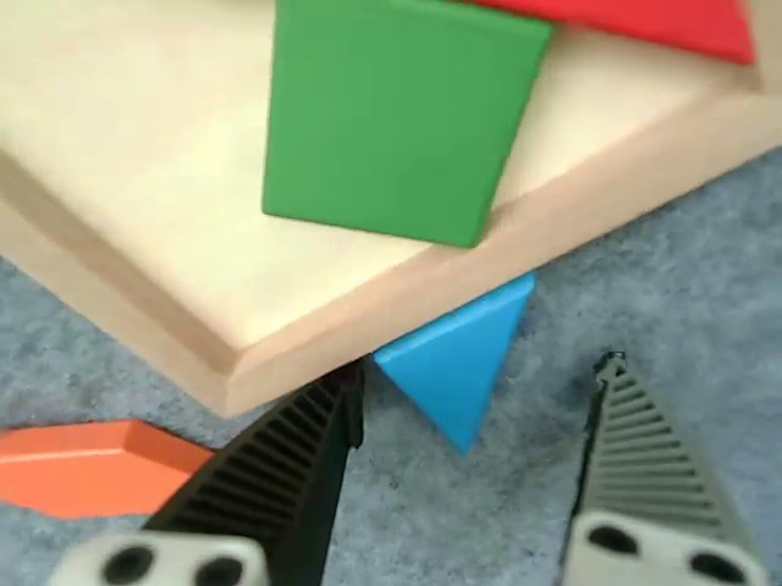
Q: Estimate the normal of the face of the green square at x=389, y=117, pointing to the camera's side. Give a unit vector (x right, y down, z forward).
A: (0.02, 0.57, -0.82)
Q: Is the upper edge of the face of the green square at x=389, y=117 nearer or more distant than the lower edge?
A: nearer
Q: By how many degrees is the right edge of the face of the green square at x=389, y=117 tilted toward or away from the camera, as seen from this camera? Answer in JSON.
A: {"direction": "away", "degrees": 1}
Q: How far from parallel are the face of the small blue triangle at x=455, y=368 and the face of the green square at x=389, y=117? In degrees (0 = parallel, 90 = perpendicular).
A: 0°
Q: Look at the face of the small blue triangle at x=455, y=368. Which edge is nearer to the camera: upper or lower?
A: upper
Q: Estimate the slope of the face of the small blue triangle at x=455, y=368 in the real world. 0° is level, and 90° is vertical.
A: 1°
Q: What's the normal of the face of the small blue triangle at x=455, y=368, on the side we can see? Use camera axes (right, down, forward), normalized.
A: (0.02, 0.57, -0.82)
